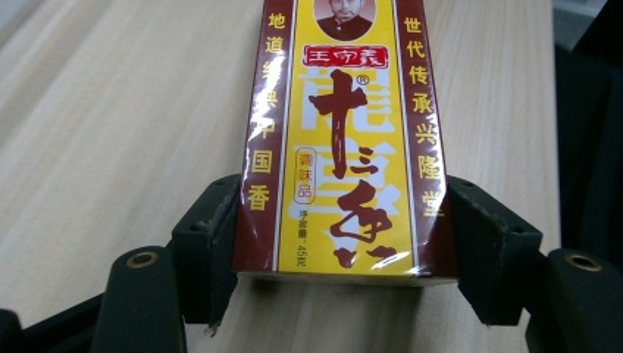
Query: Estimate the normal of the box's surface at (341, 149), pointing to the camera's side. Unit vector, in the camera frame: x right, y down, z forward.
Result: [0.00, -0.37, -0.93]
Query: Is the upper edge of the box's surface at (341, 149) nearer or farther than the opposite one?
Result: farther
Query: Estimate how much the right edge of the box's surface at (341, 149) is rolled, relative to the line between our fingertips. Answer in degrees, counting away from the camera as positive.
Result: 0
